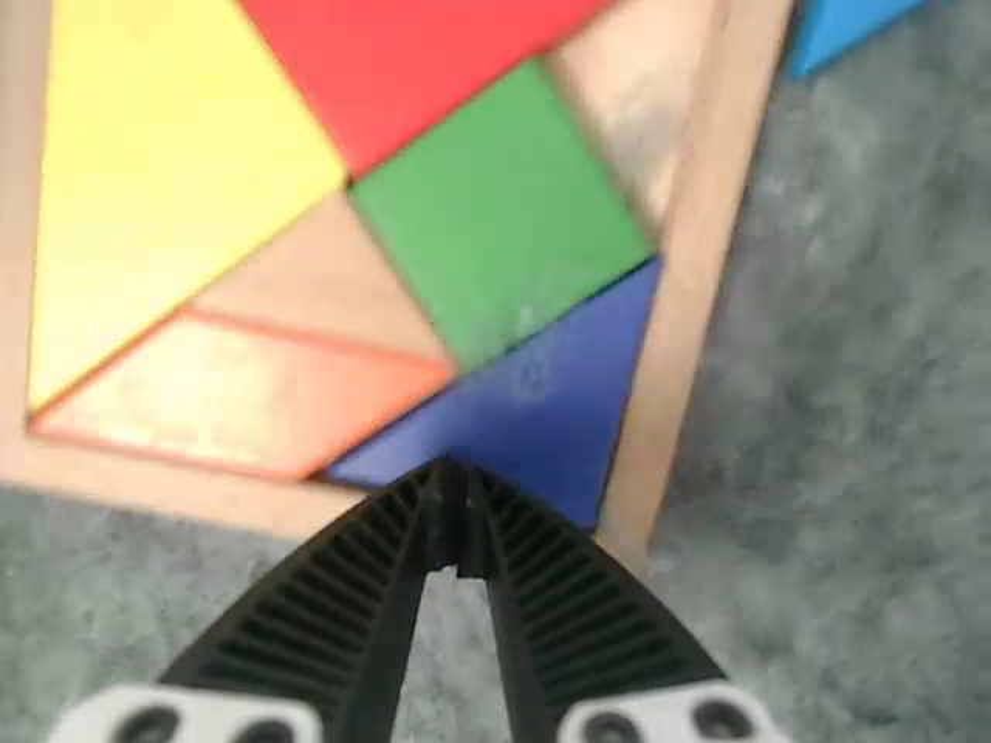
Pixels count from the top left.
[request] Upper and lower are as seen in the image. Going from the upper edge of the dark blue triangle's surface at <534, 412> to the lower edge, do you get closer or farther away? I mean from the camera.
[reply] Farther away.
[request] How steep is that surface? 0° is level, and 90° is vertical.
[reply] 5 deg.
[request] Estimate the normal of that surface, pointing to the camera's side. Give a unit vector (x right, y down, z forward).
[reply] [-0.05, 0.22, -0.97]
